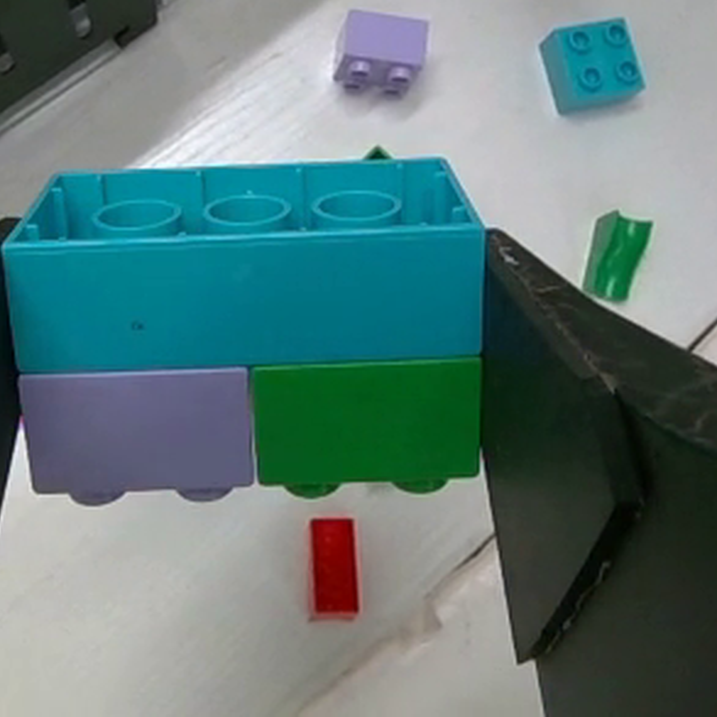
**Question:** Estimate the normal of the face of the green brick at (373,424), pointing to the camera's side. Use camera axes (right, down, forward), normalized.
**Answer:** (0.07, 0.53, -0.84)

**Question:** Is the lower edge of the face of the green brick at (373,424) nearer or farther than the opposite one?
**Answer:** farther

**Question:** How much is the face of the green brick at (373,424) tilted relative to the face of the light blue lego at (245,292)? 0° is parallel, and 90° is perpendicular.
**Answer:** 2 degrees

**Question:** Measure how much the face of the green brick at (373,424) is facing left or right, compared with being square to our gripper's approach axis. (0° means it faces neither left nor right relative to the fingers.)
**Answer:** right by 1 degree

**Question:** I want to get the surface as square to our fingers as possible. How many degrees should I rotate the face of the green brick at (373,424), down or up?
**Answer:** turn it down by 31 degrees

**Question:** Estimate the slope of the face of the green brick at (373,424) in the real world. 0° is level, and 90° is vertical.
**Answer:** 35 degrees

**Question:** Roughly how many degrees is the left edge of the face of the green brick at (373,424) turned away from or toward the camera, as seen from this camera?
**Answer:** toward by 6 degrees

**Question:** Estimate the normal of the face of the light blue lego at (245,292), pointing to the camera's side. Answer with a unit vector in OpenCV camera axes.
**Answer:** (0.08, 0.50, -0.86)

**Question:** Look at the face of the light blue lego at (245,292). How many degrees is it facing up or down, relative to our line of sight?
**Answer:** down by 26 degrees

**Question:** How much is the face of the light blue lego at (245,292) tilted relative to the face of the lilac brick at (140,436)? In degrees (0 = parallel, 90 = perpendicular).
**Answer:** 4 degrees

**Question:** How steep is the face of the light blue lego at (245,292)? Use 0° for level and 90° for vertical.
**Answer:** 32 degrees

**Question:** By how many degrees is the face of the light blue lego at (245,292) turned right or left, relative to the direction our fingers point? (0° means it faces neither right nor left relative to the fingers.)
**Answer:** right by 2 degrees

